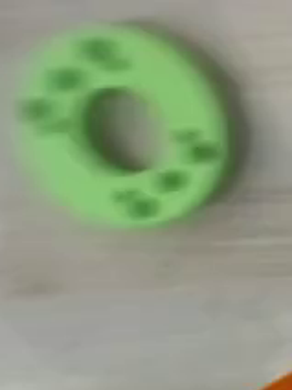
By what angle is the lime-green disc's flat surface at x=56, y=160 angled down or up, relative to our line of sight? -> down by 8°
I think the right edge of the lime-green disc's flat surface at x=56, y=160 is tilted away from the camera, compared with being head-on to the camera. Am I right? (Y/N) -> N
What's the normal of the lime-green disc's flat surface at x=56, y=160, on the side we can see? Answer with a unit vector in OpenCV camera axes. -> x=-0.42, y=0.15, z=-0.89
